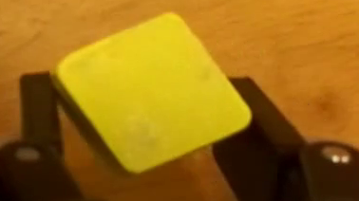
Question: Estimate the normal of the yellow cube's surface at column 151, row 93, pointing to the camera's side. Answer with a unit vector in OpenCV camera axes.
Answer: (0.13, -0.36, -0.92)

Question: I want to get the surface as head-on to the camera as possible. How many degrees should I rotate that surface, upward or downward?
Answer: Turn it 22 deg down.

